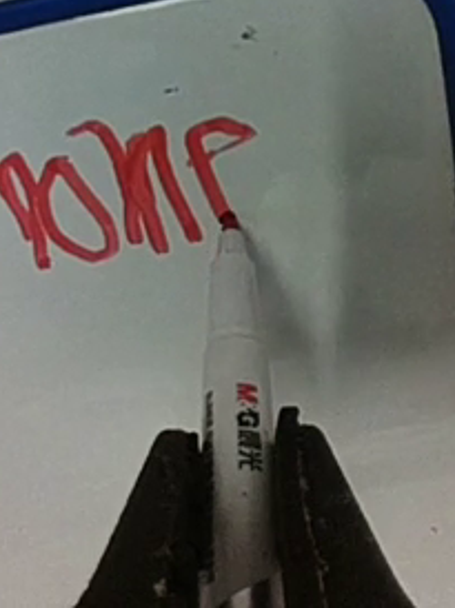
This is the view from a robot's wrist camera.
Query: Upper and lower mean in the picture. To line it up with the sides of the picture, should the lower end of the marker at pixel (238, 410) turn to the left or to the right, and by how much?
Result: Turn it 2 deg left.
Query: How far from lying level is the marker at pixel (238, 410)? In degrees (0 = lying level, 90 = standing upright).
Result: 34 deg.
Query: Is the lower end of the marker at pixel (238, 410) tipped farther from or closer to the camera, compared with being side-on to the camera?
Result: Closer.
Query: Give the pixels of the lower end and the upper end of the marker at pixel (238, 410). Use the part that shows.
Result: (245, 607) and (232, 213)
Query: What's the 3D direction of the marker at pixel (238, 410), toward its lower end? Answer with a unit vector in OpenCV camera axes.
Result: x=0.01, y=0.53, z=-0.85
